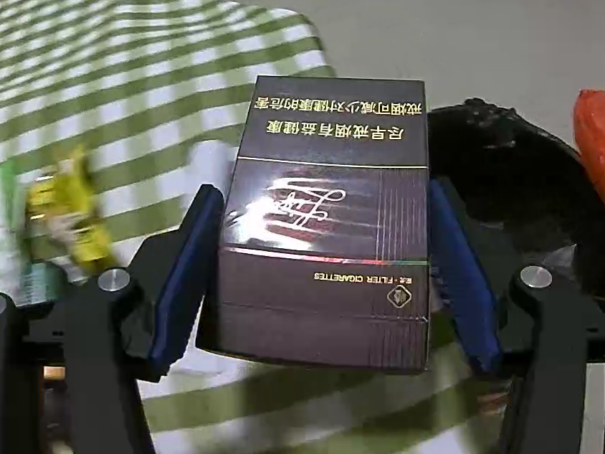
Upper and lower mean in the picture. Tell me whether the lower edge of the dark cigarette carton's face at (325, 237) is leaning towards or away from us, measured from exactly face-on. towards us
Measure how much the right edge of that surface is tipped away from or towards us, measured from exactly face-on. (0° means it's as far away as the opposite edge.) towards us by 6 degrees
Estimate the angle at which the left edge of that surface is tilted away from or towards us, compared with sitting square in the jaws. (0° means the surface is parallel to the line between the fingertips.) away from us by 6 degrees
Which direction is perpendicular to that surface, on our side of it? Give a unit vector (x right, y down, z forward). (-0.14, -0.35, -0.93)
